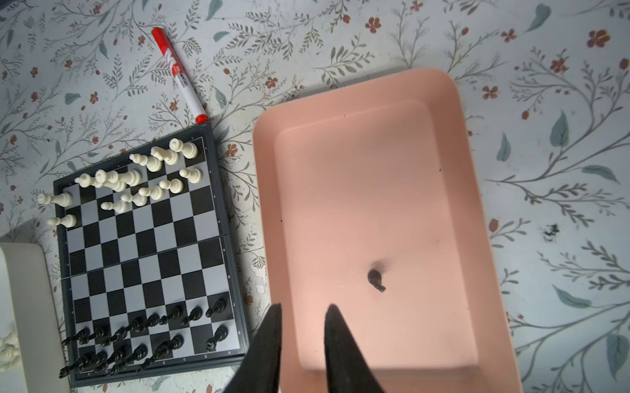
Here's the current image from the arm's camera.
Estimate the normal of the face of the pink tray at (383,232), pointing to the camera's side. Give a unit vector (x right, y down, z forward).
(-0.16, -0.06, -0.99)
